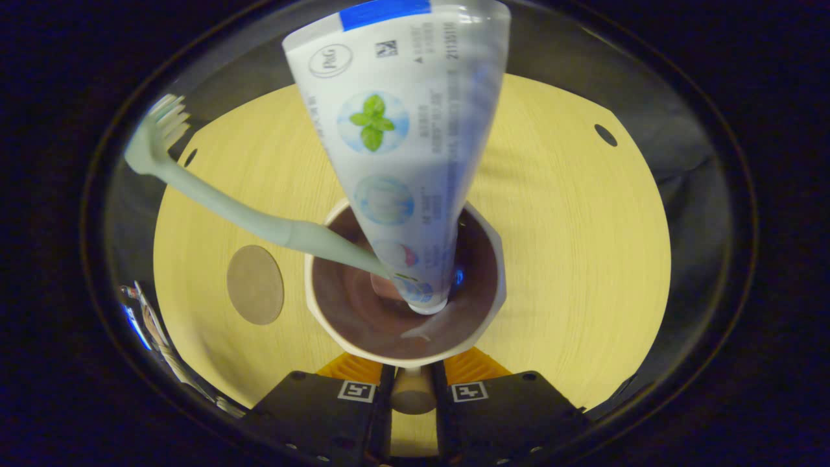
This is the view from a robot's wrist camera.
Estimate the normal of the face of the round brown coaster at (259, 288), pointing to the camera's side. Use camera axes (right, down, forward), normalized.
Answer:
(-0.02, -0.18, -0.98)
